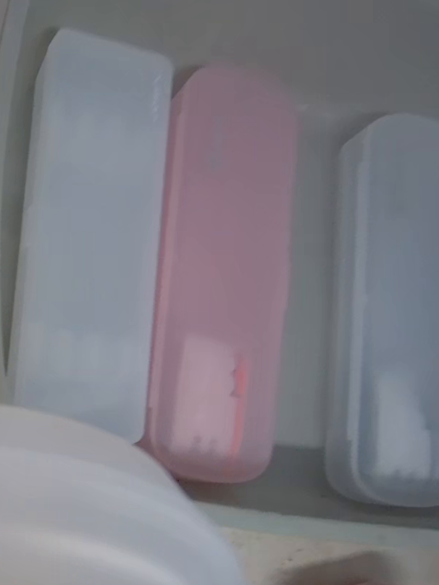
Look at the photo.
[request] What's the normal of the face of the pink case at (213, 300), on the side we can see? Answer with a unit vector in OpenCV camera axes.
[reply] [0.58, -0.29, -0.76]
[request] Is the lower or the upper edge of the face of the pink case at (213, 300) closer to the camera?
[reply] lower
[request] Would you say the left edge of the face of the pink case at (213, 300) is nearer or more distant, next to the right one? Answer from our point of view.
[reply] nearer
